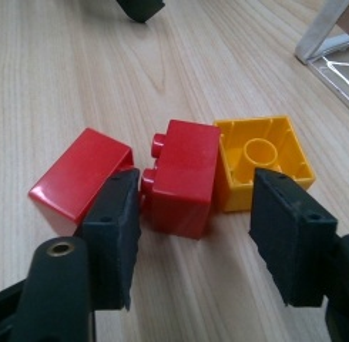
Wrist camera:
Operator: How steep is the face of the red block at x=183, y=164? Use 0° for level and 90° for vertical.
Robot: 2 deg
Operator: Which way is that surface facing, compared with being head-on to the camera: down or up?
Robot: Up
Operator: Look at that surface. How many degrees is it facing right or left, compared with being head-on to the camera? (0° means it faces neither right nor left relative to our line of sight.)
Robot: 4 deg right
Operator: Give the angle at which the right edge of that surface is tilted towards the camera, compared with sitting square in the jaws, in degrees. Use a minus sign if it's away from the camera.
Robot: -1
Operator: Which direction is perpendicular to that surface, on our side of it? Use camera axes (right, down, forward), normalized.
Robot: x=0.03, y=-0.57, z=-0.82
